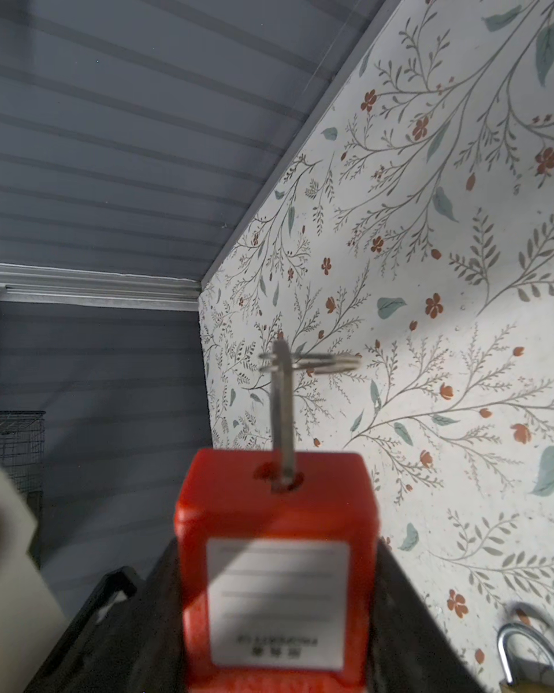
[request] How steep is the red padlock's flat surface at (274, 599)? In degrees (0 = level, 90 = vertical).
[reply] 58 deg
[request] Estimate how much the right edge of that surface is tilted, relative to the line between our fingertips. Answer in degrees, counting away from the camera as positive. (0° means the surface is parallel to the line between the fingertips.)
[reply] -3
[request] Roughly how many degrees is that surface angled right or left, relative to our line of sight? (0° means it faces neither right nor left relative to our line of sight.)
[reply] 5 deg left
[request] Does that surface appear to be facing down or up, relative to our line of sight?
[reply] down
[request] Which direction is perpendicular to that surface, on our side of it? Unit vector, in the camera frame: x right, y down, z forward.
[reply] [-0.06, 0.24, -0.97]
